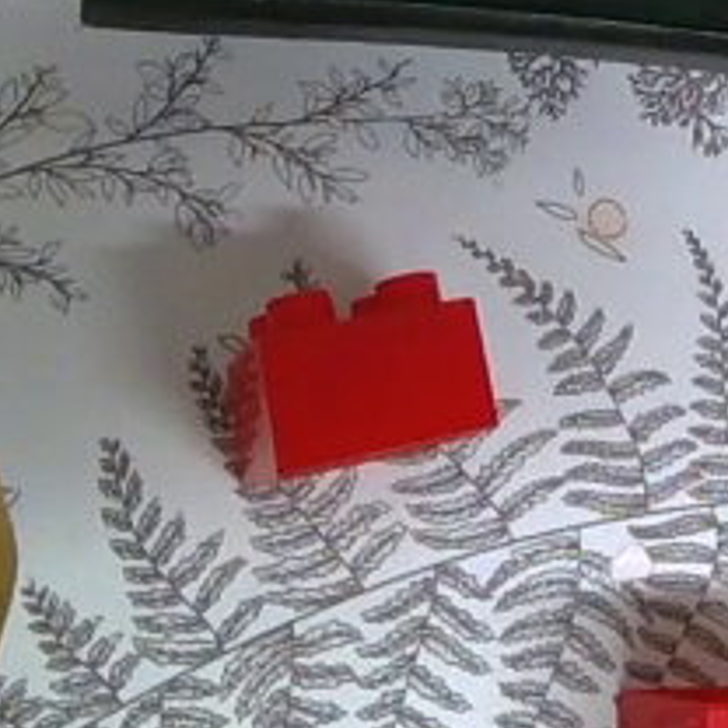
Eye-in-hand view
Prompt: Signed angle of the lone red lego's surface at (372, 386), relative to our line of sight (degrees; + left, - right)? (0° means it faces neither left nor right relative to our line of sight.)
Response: -11

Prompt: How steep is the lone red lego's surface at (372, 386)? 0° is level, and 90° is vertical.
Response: 3°.

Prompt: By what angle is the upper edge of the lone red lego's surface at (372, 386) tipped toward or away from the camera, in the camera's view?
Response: 7° away from the camera.

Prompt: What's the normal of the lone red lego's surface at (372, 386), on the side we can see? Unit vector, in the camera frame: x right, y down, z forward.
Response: x=0.18, y=-0.13, z=-0.97

